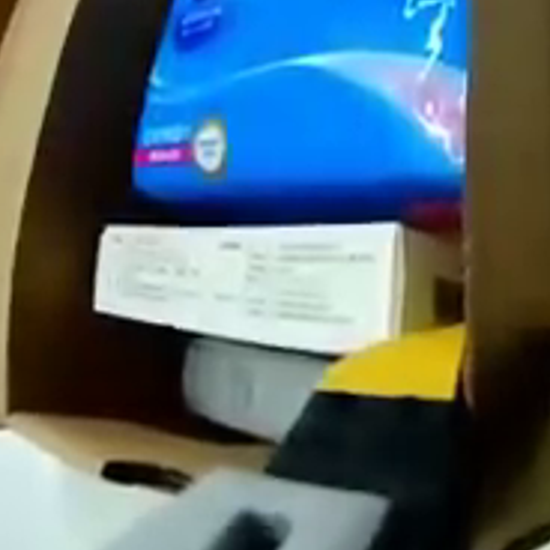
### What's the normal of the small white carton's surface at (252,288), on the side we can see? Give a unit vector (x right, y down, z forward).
(-0.68, -0.19, -0.71)

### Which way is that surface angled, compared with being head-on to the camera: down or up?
Up.

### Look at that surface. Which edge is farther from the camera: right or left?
Left.

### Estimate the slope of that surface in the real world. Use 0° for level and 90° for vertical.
2 degrees.

